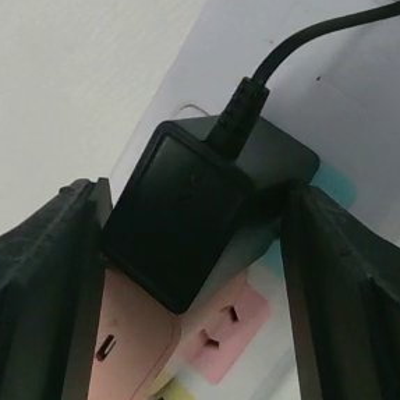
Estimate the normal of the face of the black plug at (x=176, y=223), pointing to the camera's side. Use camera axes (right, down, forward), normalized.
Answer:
[-0.26, 0.10, -0.96]
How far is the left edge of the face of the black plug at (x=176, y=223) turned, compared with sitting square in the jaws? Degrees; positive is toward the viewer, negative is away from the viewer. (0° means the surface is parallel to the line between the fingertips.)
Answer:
-15
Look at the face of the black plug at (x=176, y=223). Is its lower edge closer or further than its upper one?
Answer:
further
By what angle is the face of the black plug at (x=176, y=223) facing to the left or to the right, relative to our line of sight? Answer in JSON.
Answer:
{"direction": "left", "degrees": 18}
